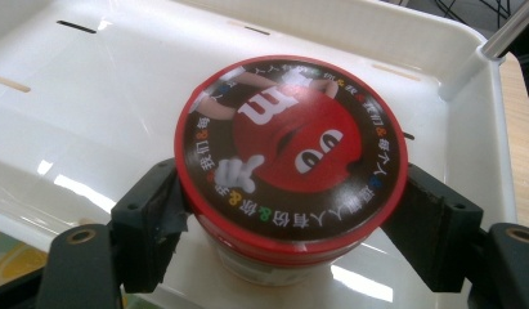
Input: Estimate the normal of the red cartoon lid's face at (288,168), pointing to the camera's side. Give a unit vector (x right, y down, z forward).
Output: [0.04, -0.44, -0.90]
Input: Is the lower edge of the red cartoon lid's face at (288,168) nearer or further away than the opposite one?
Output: Nearer
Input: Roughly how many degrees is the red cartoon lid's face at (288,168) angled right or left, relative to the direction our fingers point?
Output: 0 degrees
